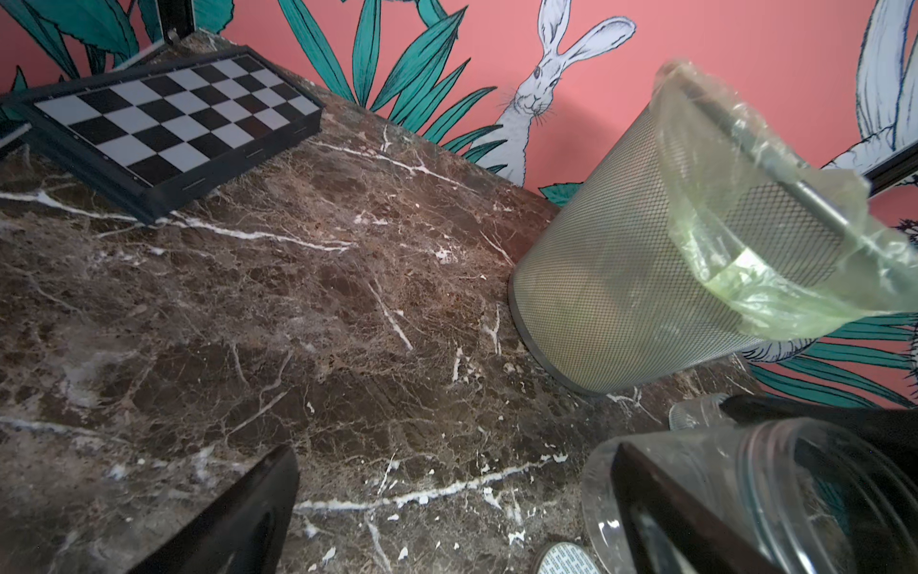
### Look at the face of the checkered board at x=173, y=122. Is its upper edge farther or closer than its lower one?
Farther

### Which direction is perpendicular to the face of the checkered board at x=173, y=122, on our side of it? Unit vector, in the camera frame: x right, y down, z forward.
(0.46, -0.53, -0.71)

